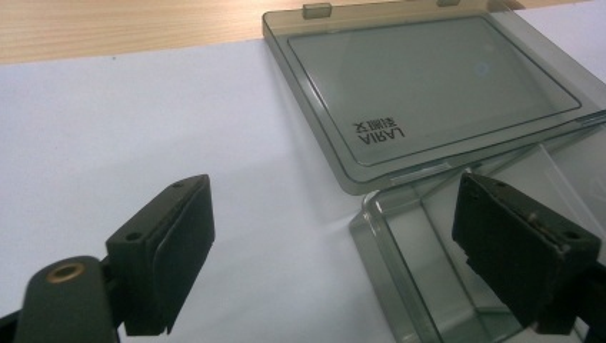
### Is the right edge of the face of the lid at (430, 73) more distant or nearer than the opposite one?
more distant

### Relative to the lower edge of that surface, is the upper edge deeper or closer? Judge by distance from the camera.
deeper

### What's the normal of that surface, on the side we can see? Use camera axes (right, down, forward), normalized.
(0.19, -0.40, -0.90)

